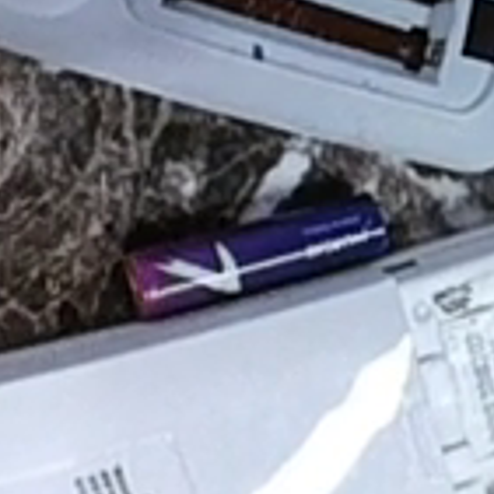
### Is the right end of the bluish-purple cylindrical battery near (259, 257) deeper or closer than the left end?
deeper

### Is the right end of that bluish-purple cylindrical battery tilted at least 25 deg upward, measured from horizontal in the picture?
nope

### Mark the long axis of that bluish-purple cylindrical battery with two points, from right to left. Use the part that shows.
(387, 223) and (130, 288)

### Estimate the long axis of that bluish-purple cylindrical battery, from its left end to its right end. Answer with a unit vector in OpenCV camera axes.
(0.93, -0.25, 0.26)

